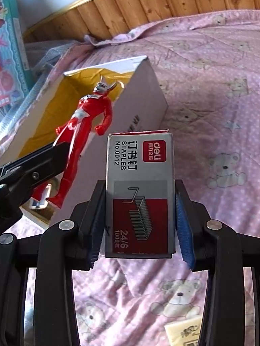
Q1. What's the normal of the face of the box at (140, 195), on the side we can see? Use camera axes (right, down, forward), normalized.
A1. (-0.16, -0.21, -0.96)

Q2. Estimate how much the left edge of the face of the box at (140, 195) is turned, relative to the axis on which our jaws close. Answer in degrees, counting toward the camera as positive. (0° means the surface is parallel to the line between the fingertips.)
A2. -7

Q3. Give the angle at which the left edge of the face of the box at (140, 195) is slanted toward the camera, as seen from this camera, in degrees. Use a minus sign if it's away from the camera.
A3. -7

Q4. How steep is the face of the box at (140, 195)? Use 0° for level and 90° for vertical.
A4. 23°

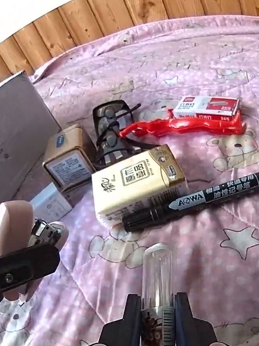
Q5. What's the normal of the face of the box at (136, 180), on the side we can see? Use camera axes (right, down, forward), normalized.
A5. (-0.35, -0.69, -0.63)

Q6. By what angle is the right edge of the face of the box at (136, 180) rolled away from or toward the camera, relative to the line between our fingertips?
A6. toward the camera by 17°

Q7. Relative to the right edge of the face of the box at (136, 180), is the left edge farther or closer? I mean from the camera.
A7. farther

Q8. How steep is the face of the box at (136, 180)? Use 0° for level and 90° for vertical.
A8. 0°

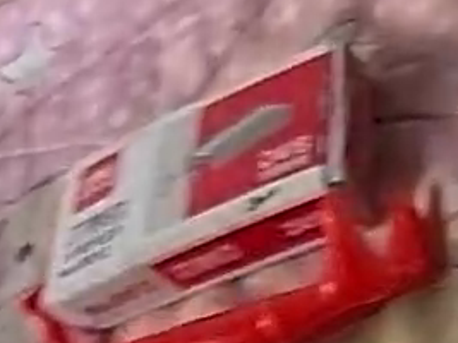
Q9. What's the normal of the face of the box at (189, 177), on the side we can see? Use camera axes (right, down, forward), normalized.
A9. (-0.61, -0.53, -0.59)

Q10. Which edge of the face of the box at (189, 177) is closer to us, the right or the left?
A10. the right edge

